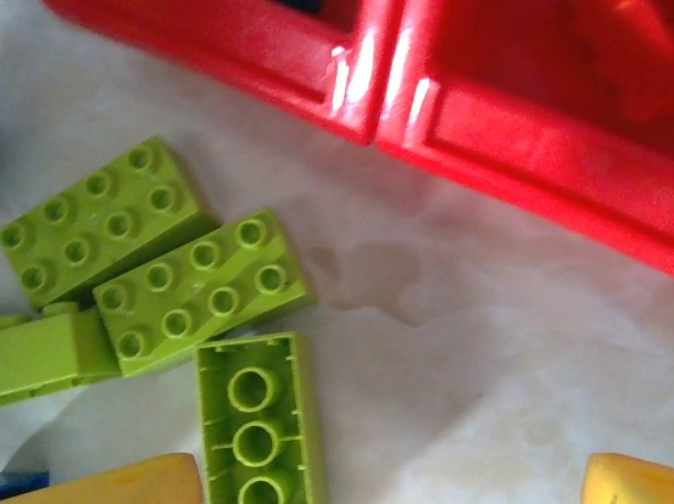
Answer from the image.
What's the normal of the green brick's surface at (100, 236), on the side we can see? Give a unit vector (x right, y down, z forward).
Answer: x=-0.16, y=-0.23, z=-0.96
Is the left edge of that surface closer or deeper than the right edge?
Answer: Deeper
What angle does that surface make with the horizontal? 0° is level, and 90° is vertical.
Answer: 1°
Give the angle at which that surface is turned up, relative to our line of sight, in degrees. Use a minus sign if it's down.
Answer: 17
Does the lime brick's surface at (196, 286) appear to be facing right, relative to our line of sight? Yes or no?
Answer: No
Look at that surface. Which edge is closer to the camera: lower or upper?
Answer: Lower
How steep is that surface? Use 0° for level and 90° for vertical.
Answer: 1°
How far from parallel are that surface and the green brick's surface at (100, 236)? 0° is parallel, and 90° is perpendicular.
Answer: 1°
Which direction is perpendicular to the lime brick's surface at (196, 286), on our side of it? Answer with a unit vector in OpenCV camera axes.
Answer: x=-0.15, y=-0.22, z=-0.96
